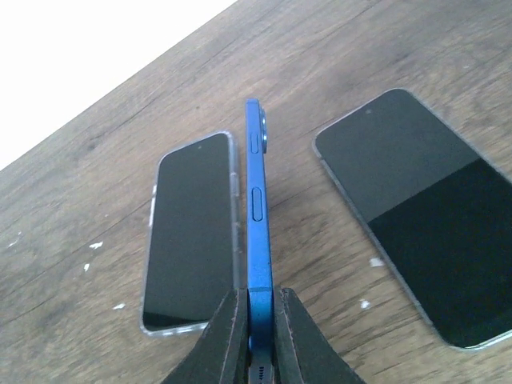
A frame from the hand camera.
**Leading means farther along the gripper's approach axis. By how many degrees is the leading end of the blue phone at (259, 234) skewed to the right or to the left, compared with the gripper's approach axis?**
to the left by 2 deg

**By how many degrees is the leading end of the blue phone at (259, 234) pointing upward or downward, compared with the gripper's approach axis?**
upward by 25 deg

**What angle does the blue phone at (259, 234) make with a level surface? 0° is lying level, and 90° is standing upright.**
7 deg

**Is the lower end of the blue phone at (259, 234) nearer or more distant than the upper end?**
nearer

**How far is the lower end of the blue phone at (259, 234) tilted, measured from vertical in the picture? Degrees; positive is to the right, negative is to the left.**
2

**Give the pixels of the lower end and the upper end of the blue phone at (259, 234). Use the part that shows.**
(264, 383) and (254, 99)

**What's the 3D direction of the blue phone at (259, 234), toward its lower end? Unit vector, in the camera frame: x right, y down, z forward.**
[0.02, 0.76, -0.65]

